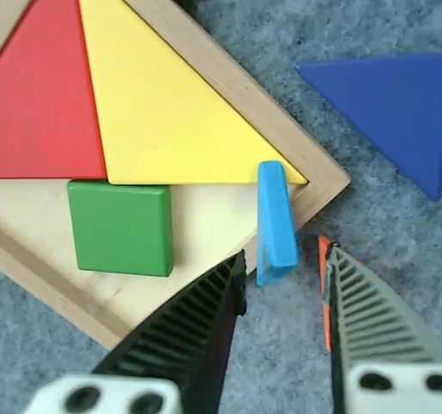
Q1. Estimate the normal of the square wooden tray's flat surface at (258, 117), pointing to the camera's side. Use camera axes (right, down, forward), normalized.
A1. x=-0.19, y=0.33, z=-0.93

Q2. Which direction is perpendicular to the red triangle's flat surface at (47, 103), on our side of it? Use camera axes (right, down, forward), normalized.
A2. x=-0.21, y=0.35, z=-0.91

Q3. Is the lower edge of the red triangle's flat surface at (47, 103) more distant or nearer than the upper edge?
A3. more distant

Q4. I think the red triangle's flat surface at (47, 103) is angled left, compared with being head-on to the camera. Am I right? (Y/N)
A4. Y

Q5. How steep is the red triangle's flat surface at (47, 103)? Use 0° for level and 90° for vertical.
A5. 1 degree

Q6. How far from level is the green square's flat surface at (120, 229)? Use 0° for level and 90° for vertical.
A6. 1 degree

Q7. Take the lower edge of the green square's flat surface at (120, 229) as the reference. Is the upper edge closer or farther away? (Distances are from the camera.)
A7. closer

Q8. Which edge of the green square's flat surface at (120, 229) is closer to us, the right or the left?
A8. right

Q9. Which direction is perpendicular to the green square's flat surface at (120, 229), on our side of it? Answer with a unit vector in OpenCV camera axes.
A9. x=-0.19, y=0.34, z=-0.92

